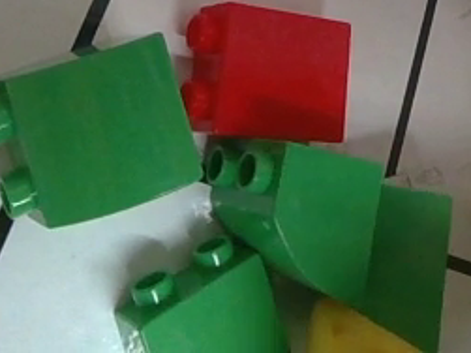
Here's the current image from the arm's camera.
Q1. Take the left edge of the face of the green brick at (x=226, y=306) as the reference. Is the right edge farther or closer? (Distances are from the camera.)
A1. farther

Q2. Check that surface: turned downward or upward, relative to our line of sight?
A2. downward

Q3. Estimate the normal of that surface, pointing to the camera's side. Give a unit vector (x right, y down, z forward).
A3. [0.48, 0.07, -0.88]

